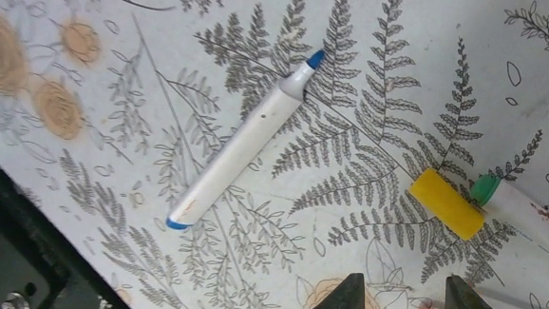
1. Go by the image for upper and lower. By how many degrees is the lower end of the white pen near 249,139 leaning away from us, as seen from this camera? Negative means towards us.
31
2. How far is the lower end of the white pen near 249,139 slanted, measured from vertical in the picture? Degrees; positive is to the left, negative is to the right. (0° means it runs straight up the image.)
39
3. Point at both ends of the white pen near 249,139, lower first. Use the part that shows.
174,230 and 322,51
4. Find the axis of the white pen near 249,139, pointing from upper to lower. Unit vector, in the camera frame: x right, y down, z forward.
[-0.57, 0.67, 0.48]
